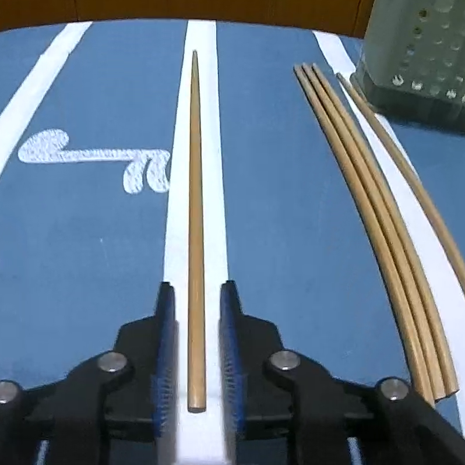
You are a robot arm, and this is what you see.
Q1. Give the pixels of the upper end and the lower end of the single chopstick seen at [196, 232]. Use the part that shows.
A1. [194, 51] and [197, 412]

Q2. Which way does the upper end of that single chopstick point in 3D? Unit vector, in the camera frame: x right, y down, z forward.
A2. [-0.07, -0.81, 0.59]

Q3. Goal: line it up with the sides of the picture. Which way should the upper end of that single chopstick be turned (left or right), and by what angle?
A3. 0 deg

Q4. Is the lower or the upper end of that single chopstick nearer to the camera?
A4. Lower

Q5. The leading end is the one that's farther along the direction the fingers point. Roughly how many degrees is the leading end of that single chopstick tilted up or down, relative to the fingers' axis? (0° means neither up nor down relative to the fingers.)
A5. 34 deg up

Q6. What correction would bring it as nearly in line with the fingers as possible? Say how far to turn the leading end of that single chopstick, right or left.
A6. 0 deg

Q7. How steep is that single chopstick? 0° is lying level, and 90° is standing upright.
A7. 1 deg

